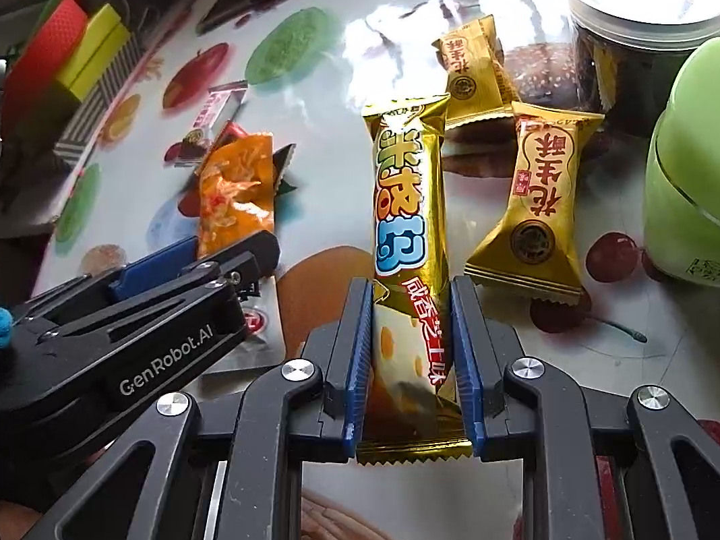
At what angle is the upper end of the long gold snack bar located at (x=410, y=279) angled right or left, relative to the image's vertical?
1° left
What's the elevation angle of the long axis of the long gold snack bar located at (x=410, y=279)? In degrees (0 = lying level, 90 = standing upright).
1°
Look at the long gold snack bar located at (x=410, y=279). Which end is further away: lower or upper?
The upper end
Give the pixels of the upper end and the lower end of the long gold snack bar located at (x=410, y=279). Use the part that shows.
(x=407, y=95) and (x=413, y=462)
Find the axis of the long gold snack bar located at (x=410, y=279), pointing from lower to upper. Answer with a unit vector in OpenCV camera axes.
(0.04, -0.92, 0.38)
